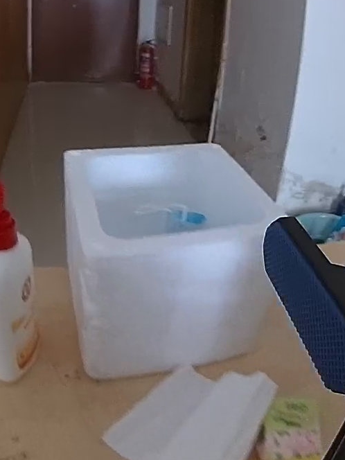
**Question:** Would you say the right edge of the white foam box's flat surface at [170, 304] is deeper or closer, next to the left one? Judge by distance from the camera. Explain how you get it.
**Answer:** Normal (right, down, forward): [0.29, 0.57, -0.77]
Result: deeper

